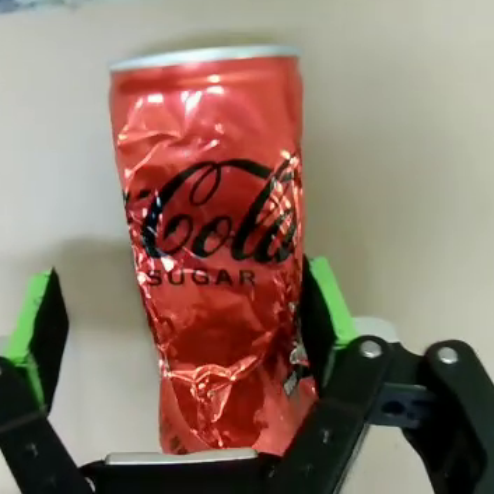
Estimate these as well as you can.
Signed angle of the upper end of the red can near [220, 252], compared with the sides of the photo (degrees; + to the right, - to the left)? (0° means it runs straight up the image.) -5
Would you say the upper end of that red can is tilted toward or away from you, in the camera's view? Toward.
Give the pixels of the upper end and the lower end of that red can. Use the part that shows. [199, 49] and [235, 456]
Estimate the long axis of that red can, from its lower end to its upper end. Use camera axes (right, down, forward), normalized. (-0.07, -0.94, -0.33)
